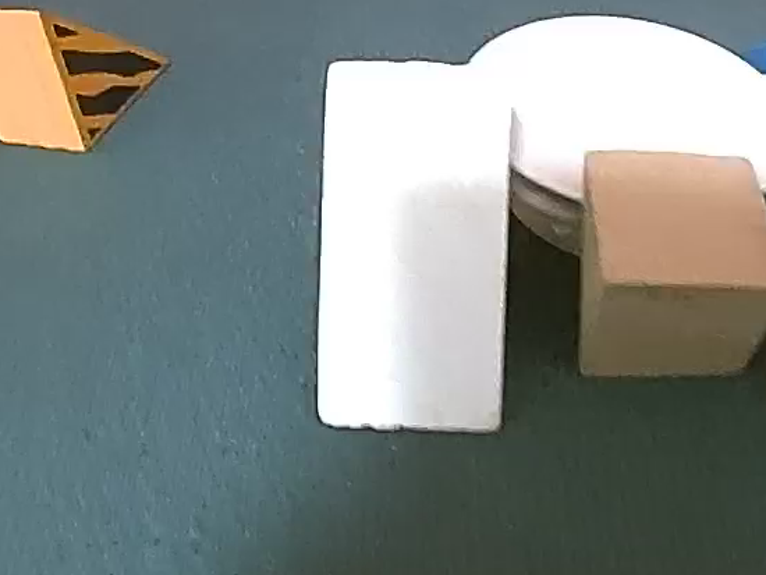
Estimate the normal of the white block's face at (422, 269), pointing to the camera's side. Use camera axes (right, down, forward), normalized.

(-0.09, 0.08, -0.99)

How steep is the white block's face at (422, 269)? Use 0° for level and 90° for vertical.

48°.

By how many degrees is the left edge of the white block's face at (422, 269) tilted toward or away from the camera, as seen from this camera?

3° away.

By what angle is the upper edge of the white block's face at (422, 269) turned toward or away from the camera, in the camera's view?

3° toward.

